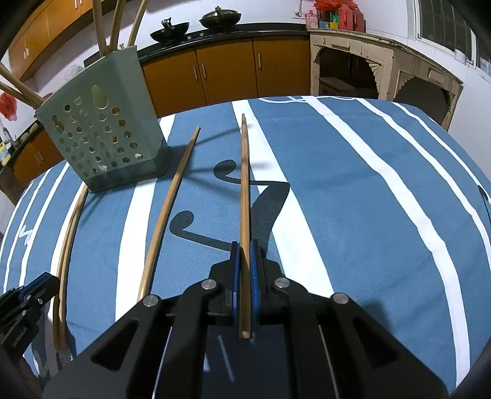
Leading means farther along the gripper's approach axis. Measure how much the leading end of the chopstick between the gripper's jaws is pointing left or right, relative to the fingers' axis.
0 degrees

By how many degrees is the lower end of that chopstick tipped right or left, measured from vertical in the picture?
0 degrees

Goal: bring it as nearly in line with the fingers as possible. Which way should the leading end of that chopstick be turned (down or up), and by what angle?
turn it down by 33 degrees

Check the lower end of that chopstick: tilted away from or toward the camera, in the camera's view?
toward

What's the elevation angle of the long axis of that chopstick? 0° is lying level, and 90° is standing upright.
2 degrees

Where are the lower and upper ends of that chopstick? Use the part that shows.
column 245, row 338 and column 244, row 114

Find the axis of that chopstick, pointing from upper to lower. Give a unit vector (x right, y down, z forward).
(0.00, 0.74, -0.67)

